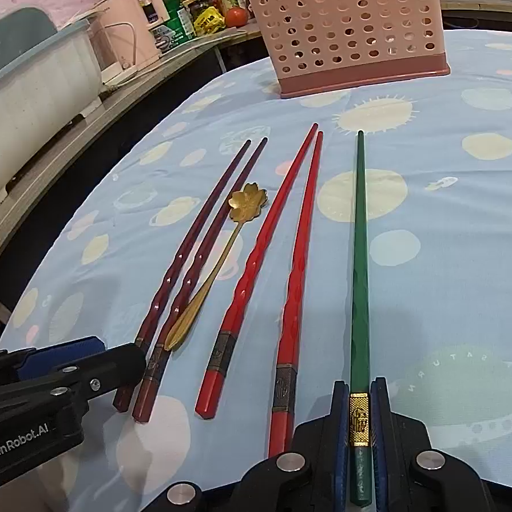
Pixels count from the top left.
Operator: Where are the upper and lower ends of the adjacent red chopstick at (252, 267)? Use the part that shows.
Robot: (316, 123) and (202, 417)
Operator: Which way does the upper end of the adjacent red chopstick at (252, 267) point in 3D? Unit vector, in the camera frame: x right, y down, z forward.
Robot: [0.29, -0.73, 0.62]
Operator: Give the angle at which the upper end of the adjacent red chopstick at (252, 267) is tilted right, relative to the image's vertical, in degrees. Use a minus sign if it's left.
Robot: 21
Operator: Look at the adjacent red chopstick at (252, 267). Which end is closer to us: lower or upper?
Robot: lower
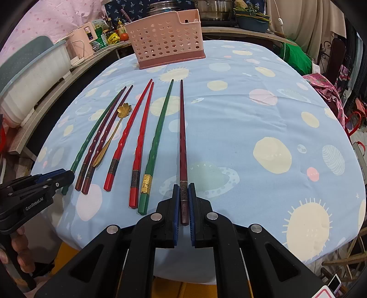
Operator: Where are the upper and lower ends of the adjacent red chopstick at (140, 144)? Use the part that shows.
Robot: (153, 81) and (133, 208)
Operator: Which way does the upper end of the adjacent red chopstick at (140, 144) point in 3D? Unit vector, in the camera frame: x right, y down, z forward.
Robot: [-0.06, -0.80, 0.60]
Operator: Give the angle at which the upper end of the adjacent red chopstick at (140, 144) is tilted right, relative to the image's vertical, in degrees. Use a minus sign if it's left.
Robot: 9
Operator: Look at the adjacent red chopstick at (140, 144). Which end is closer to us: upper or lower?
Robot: lower
